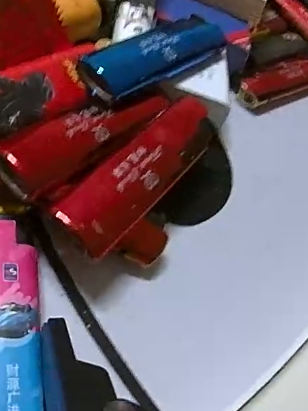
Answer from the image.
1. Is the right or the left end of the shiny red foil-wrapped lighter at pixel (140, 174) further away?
The right end.
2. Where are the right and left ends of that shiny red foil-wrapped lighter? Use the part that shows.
(207, 109) and (71, 237)
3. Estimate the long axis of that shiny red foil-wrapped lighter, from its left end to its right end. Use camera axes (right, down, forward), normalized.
(0.58, -0.58, 0.57)
